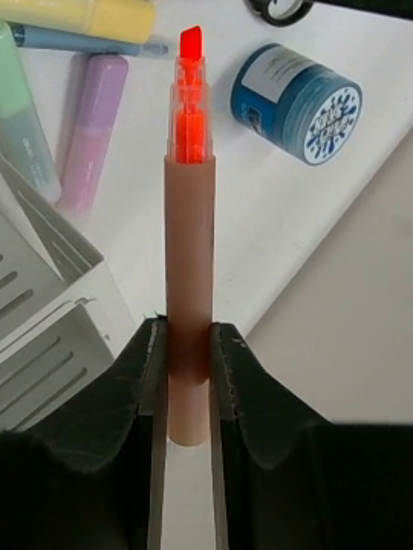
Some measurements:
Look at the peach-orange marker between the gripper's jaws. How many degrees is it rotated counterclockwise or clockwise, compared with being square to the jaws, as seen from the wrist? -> 1° clockwise
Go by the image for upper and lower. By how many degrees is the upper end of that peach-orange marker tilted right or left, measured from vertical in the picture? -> 0°
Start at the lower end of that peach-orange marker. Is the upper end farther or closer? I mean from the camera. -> Closer
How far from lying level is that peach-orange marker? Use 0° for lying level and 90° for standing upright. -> 18°
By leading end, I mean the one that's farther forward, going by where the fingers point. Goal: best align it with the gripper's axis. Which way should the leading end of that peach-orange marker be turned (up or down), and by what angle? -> Turn it 62° down
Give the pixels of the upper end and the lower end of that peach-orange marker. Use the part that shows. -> (191, 26) and (188, 445)
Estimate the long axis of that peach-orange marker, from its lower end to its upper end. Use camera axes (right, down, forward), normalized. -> x=0.02, y=-0.92, z=-0.40
